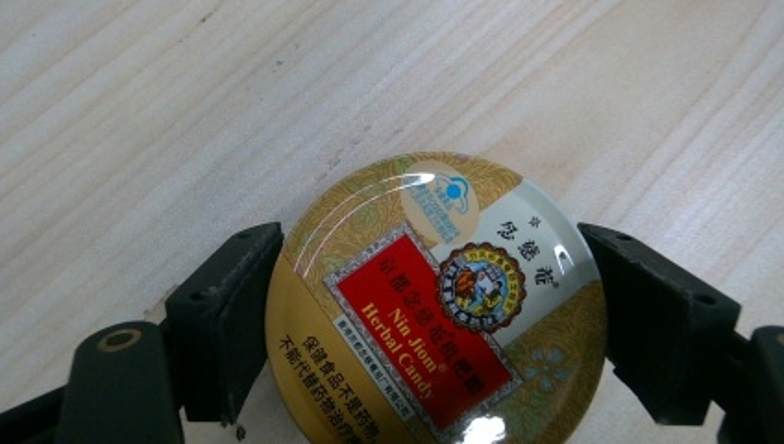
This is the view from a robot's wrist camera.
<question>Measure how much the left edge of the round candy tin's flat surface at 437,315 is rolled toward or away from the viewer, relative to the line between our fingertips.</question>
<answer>0°.</answer>
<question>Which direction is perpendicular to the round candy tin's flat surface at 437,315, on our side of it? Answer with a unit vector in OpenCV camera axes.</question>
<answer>[0.00, -0.11, -0.99]</answer>
